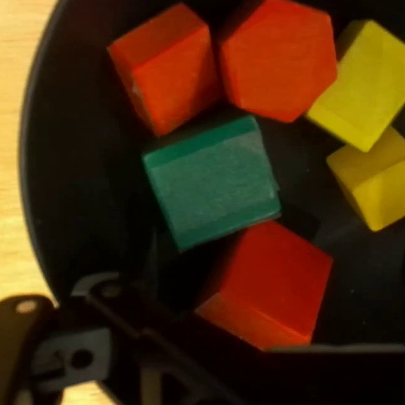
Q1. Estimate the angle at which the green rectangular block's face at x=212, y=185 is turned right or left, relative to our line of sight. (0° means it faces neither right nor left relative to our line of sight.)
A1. 9° right

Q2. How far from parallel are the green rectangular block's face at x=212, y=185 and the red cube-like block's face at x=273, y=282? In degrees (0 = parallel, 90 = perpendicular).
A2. 50°

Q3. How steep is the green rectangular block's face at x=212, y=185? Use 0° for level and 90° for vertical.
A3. 5°

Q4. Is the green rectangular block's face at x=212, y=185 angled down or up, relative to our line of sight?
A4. down

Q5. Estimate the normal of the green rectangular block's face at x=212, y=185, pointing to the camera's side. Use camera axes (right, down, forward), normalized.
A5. x=0.13, y=0.34, z=-0.93

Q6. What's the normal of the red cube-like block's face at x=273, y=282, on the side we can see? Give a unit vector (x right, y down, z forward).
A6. x=0.37, y=-0.47, z=-0.80

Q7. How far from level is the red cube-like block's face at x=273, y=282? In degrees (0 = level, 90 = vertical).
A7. 51°

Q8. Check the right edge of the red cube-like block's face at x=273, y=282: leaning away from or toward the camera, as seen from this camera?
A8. away

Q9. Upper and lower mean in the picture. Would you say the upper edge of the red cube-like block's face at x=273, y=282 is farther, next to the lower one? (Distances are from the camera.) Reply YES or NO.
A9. YES

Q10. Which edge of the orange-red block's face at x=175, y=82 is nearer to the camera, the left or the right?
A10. left

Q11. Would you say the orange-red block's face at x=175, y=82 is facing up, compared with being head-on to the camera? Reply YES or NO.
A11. NO

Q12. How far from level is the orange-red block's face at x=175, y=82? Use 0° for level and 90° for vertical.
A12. 33°

